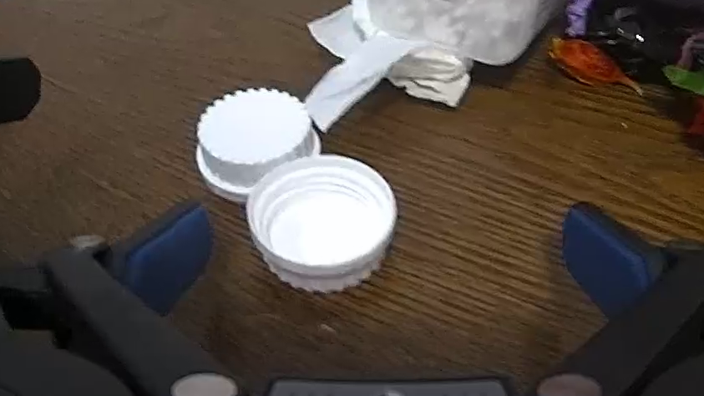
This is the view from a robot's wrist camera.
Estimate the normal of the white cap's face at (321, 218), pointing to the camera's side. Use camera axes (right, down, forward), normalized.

x=-0.12, y=-0.56, z=-0.82

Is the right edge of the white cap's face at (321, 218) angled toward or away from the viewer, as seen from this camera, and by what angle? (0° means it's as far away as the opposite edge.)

11° toward the viewer

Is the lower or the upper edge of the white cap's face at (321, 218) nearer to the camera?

the lower edge

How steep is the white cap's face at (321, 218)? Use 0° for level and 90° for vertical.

10°

